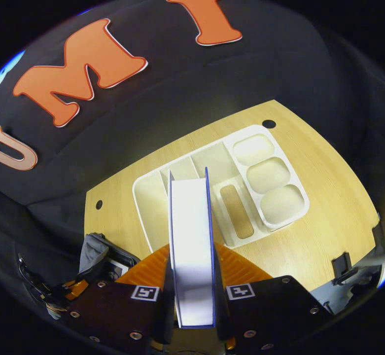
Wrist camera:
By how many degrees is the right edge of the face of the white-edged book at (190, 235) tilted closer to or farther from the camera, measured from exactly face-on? 3 degrees closer
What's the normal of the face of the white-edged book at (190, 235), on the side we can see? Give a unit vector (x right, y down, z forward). (-0.03, -0.39, -0.92)
